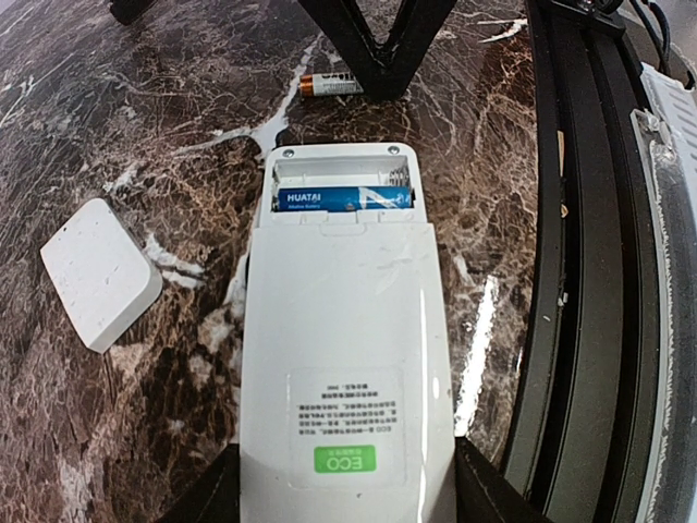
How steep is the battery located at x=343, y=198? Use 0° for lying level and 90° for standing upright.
1°

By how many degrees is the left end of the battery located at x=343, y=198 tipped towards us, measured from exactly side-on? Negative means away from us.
-3

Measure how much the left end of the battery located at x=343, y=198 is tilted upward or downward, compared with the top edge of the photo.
down by 1°

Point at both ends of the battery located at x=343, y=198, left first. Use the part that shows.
x=275, y=201 and x=411, y=198

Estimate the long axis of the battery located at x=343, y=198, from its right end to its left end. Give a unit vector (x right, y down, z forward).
x=-1.00, y=0.01, z=0.04

